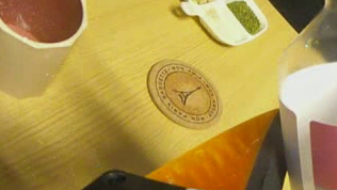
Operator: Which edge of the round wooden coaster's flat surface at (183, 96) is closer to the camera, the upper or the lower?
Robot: the lower edge
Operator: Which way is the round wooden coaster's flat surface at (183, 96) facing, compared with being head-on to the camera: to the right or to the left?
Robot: right
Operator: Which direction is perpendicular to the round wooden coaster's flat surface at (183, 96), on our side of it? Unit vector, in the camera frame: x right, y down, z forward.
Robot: (0.42, -0.46, -0.78)
